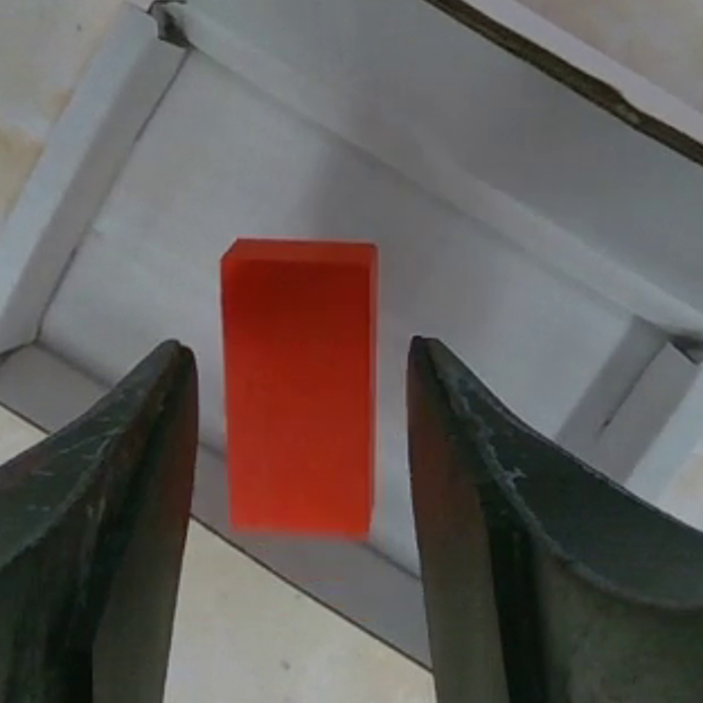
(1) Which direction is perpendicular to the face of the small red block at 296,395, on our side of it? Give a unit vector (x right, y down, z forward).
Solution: (-0.01, 0.33, -0.95)
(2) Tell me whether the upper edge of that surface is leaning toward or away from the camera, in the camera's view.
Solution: toward
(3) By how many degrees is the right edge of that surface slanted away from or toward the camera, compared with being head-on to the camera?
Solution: 4 degrees toward
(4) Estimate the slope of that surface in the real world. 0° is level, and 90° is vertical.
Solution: 7 degrees
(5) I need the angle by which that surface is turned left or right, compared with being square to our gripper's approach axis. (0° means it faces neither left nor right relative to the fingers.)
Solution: 3 degrees left
